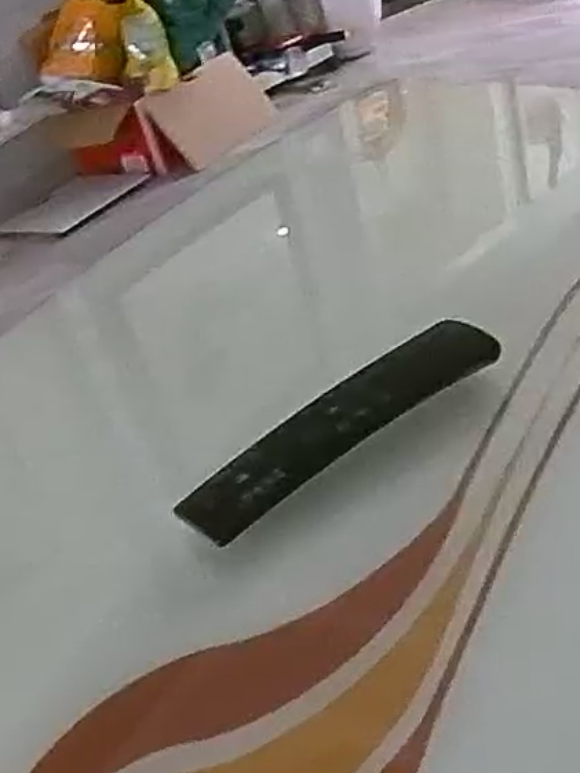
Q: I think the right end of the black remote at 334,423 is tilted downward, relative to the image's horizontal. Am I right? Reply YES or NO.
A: NO
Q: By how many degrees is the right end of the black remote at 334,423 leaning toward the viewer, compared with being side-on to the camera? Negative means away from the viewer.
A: -28
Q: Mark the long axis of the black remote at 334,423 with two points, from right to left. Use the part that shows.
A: 486,323 and 188,532
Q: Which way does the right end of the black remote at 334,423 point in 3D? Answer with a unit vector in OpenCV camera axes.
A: (0.73, -0.51, 0.45)
